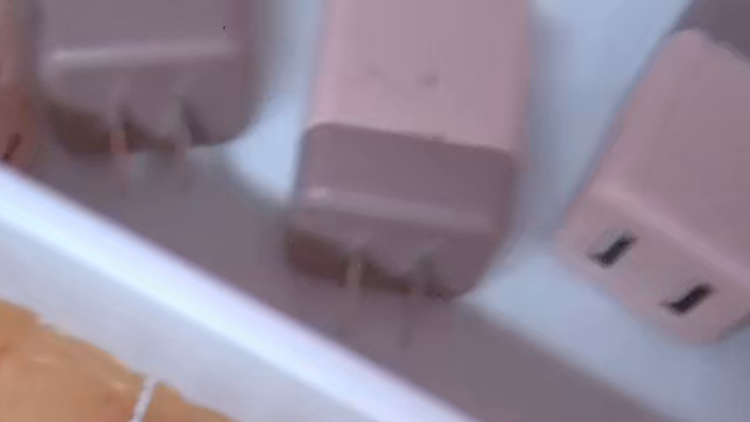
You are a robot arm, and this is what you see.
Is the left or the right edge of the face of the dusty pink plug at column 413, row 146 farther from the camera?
right
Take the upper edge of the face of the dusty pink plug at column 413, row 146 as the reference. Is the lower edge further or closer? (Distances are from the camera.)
closer
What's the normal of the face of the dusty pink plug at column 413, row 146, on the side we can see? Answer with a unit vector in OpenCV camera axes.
(0.19, -0.46, -0.87)
